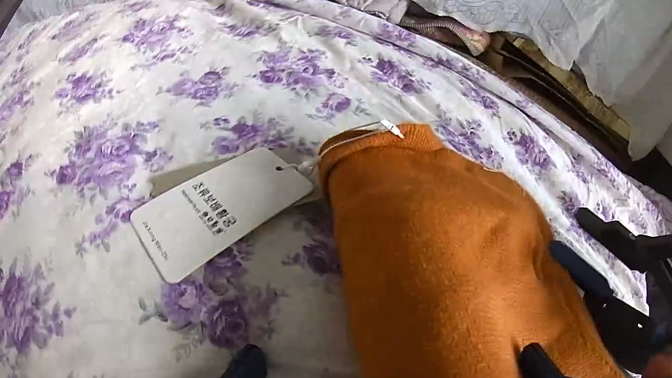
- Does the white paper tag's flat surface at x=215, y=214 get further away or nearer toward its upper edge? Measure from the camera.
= Further away.
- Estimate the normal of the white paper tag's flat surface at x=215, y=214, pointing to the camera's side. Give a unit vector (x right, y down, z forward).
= [0.29, -0.70, -0.66]
